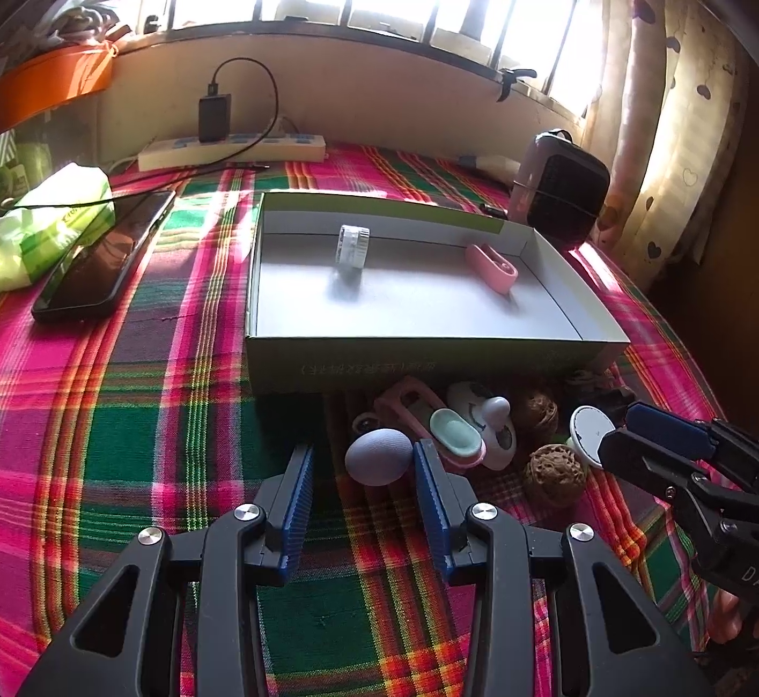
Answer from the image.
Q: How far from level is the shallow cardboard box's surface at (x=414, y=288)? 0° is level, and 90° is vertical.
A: 1 degree.
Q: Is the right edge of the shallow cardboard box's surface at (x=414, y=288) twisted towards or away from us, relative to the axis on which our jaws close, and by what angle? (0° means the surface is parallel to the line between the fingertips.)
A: 10 degrees away.
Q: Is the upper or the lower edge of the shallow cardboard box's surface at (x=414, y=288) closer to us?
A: Lower.
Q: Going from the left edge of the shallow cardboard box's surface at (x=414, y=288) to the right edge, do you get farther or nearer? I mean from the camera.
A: Farther.
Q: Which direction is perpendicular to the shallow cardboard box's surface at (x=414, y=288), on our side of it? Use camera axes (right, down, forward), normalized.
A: x=0.23, y=-0.65, z=-0.73
